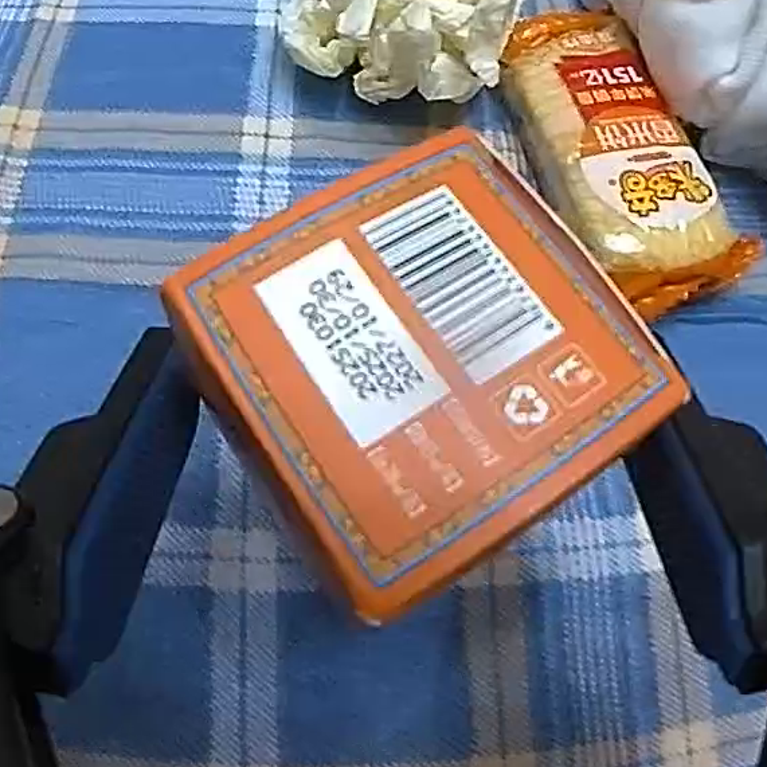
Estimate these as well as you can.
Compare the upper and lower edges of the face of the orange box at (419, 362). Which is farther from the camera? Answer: The upper edge
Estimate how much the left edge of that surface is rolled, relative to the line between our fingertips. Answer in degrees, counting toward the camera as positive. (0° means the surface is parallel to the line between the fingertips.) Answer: 3
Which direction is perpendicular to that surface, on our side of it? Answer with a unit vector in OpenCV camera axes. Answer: [0.03, -0.28, -0.96]
